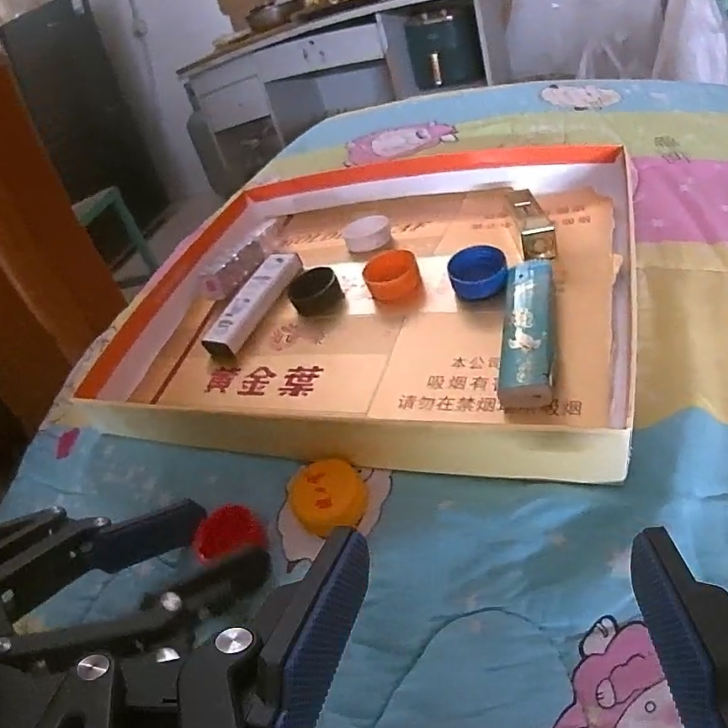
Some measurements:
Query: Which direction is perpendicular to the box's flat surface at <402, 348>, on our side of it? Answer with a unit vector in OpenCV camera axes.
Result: x=-0.34, y=-0.68, z=-0.65
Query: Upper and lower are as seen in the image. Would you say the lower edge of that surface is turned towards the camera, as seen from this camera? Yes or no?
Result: yes
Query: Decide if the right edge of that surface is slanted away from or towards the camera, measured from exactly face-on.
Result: towards
